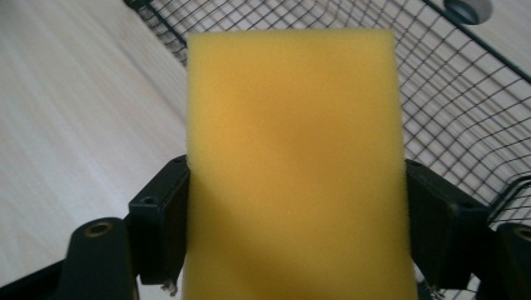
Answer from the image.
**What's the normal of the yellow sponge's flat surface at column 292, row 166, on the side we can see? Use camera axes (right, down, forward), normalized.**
(0.00, -0.08, -1.00)

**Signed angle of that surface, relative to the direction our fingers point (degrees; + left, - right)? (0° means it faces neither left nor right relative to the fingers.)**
0

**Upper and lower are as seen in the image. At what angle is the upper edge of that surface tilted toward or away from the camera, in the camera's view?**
Away by 1°

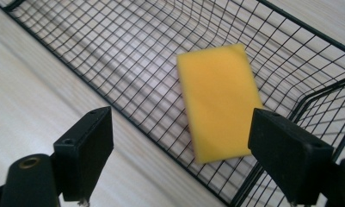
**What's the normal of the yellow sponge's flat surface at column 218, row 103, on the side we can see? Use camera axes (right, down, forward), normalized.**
(0.01, -0.24, -0.97)

